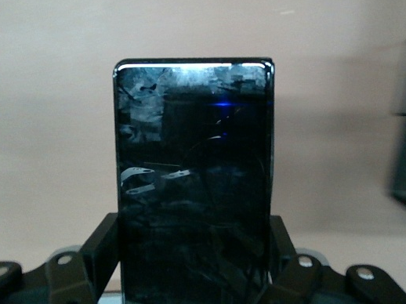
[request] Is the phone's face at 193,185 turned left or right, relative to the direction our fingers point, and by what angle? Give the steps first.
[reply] Normal (right, down, forward): (-0.08, 0.23, -0.97)
Fingers: (0.03, -0.23, 0.97)
Result: left by 3°
